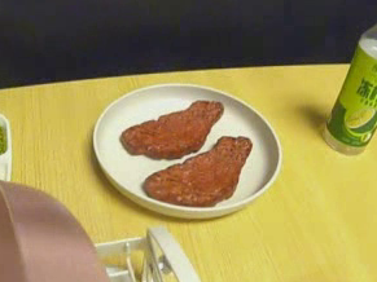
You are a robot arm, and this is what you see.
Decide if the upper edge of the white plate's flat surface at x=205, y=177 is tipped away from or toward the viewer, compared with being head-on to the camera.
Away.
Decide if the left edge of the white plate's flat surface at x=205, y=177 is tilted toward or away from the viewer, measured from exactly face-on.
Toward.
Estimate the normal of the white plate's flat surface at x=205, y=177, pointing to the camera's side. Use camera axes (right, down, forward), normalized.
[0.09, -0.69, -0.72]
